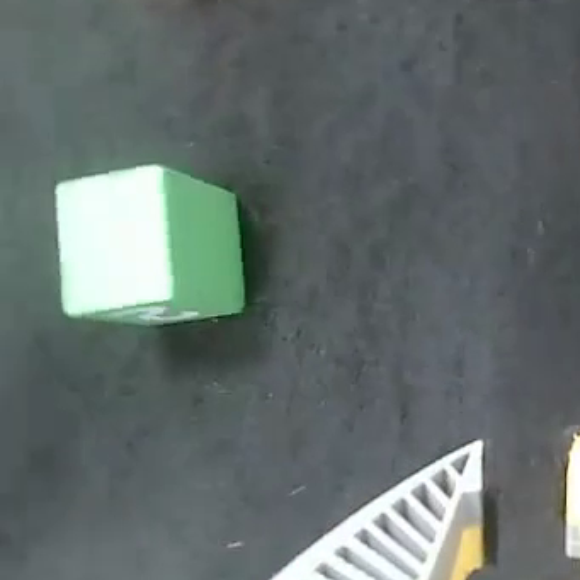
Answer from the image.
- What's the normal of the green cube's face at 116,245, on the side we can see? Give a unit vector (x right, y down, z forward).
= (-0.46, -0.10, -0.88)
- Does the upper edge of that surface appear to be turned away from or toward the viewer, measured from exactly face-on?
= away
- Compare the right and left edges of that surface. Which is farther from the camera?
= left
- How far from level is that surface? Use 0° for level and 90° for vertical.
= 0°
